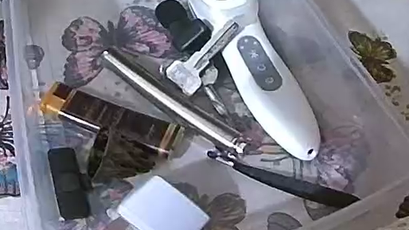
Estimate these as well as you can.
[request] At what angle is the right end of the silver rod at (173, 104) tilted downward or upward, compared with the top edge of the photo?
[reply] down by 35 degrees
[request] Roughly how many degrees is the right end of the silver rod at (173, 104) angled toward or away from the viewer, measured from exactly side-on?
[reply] toward by 18 degrees
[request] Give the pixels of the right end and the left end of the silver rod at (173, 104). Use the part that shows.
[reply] (246, 151) and (104, 52)
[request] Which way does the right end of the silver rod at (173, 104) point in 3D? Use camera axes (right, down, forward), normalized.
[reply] [0.78, 0.57, -0.25]
